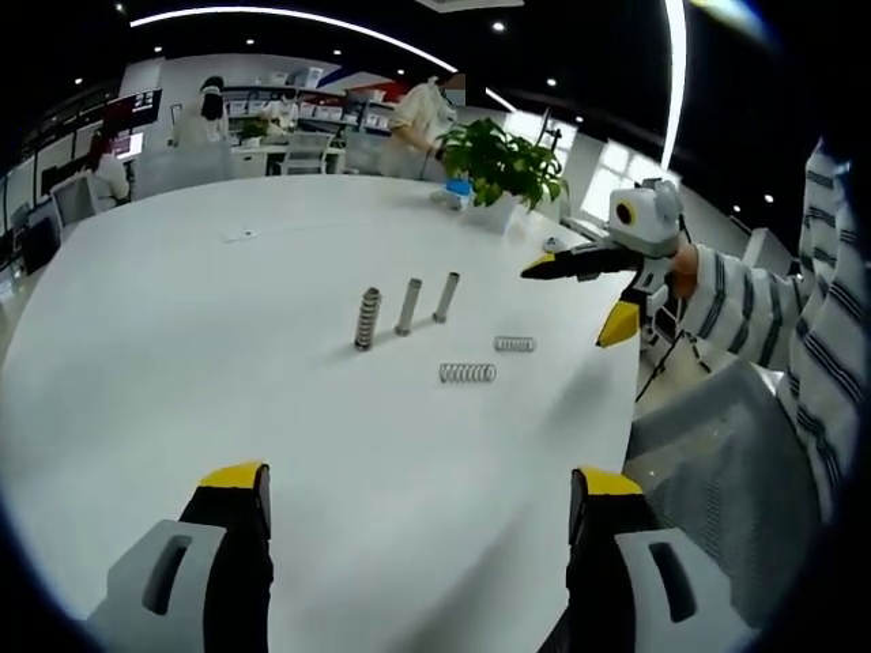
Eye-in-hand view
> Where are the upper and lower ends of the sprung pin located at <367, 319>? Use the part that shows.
<374, 287> and <361, 350>
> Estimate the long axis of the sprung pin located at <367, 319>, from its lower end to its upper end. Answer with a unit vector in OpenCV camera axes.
[0.30, -0.78, -0.55]
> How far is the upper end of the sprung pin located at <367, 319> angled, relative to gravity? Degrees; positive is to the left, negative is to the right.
-2
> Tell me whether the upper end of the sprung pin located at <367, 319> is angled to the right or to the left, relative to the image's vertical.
Right.
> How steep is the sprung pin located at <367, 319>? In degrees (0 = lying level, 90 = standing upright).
88°.
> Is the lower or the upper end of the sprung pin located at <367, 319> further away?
Lower.
